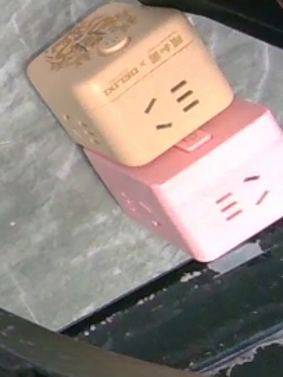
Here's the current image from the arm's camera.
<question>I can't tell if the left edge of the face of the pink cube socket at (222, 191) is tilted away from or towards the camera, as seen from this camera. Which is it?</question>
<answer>Towards the camera.</answer>
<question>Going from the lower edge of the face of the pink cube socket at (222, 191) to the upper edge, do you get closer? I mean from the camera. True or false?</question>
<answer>True.</answer>
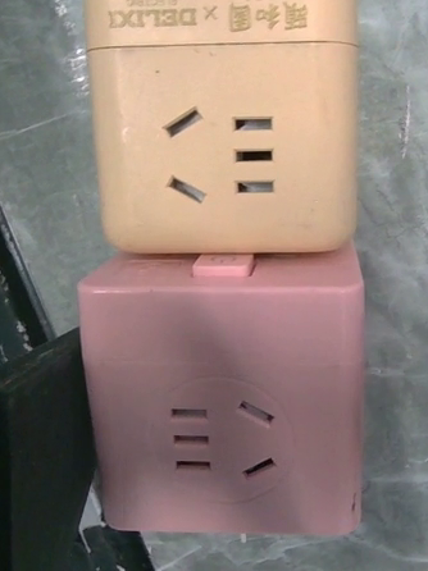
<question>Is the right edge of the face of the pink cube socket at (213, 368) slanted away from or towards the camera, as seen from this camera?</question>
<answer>Towards the camera.</answer>
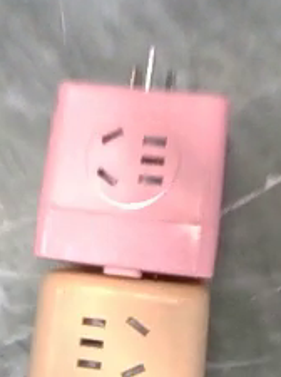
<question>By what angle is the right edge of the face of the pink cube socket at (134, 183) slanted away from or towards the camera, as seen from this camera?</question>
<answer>6 deg towards the camera.</answer>
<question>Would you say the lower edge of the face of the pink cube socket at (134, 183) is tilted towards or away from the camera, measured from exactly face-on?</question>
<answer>Towards the camera.</answer>
